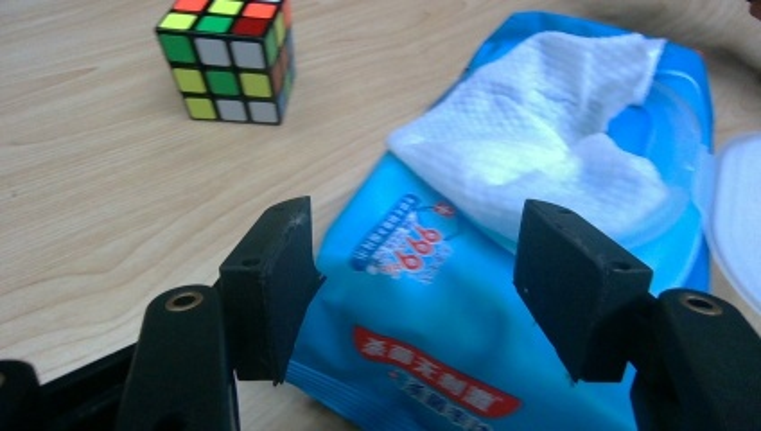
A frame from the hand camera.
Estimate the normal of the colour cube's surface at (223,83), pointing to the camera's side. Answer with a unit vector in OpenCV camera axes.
[-0.03, 0.79, -0.62]
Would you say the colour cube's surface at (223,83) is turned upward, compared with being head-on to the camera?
no
